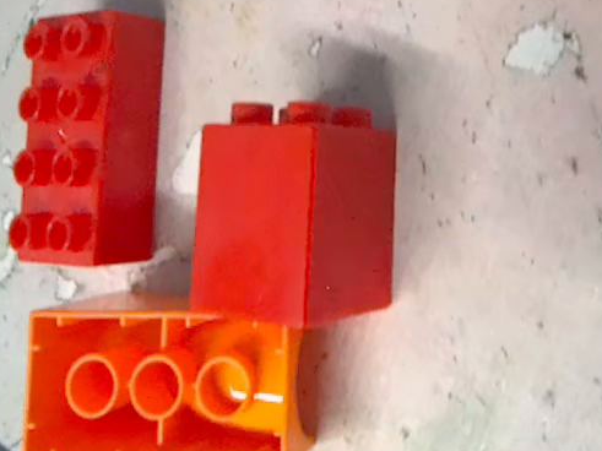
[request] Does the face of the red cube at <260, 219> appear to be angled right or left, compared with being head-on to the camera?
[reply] left
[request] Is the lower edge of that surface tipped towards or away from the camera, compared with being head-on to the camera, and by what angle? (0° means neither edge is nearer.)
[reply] 0 degrees
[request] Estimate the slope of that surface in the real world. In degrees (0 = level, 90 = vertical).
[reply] 2 degrees
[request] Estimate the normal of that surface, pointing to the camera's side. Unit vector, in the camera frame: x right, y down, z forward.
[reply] (-0.60, 0.01, -0.80)
